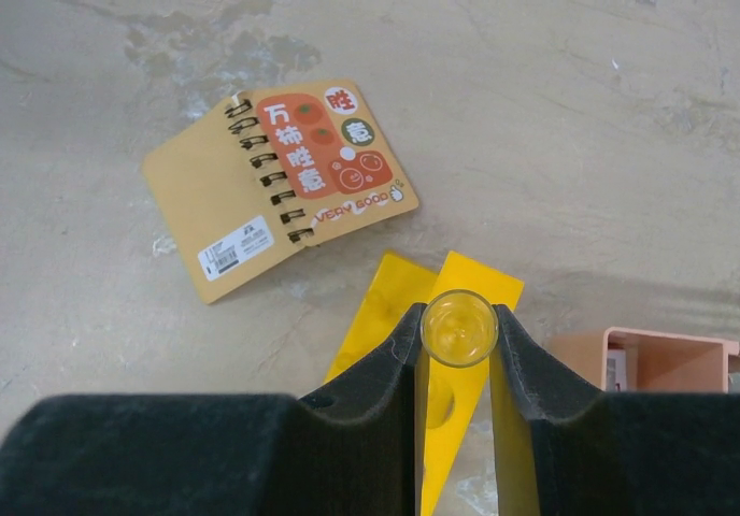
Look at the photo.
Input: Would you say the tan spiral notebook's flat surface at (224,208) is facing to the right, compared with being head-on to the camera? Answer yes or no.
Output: No
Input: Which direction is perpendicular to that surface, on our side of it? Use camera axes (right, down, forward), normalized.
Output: (-0.39, 0.00, -0.92)
